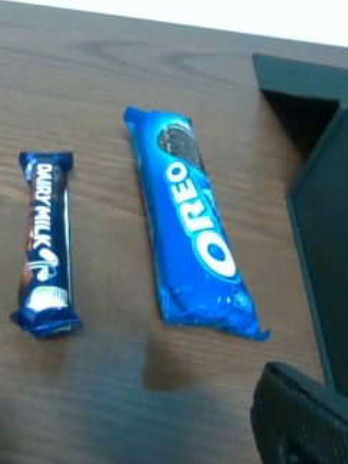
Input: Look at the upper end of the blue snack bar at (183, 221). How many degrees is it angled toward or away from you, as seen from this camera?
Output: 40° away from me
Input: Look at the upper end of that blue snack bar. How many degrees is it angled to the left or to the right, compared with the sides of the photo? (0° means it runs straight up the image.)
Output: 14° to the left
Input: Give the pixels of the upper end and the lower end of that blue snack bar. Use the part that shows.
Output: (152, 99) and (215, 348)
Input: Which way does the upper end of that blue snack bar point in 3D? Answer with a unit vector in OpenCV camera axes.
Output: (-0.17, -0.79, 0.59)
